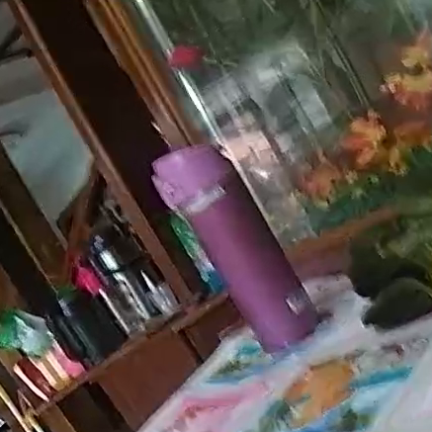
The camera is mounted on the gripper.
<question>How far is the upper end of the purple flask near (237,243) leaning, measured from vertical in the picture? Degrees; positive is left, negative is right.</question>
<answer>31</answer>
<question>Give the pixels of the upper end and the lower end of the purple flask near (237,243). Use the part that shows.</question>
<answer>(178,146) and (297,342)</answer>
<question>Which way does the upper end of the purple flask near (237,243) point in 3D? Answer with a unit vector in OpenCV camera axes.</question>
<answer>x=-0.52, y=-0.85, z=0.02</answer>
